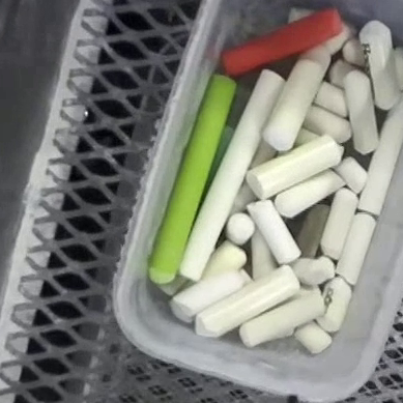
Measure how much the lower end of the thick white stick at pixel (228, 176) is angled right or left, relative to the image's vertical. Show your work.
Ends: lower (187, 278); upper (272, 71)
Result: 22° left
